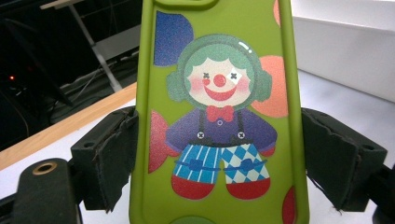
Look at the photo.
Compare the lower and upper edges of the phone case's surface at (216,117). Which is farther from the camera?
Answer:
Upper
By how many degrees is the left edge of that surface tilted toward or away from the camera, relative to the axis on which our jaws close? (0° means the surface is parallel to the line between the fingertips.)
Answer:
0 degrees
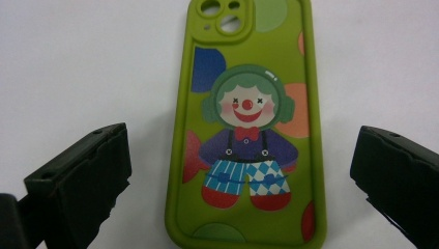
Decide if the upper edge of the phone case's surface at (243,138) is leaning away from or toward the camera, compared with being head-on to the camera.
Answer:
Away
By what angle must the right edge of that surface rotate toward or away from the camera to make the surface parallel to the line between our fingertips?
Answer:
Turn it 6 degrees away from the camera
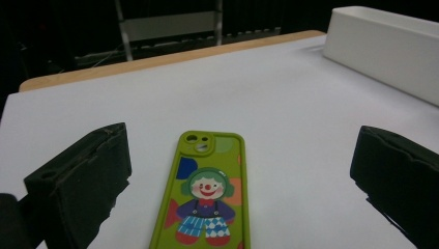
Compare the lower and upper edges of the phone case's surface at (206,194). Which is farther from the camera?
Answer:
Upper
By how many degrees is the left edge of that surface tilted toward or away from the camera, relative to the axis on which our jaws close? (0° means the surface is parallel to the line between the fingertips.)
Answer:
2 degrees toward
